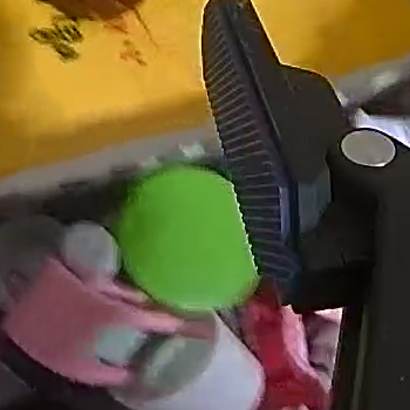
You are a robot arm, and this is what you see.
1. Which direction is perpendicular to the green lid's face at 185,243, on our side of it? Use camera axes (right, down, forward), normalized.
[0.46, -0.28, -0.84]
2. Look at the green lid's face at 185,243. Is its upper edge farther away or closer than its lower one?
Farther away
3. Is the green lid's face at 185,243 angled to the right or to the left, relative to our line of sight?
Right
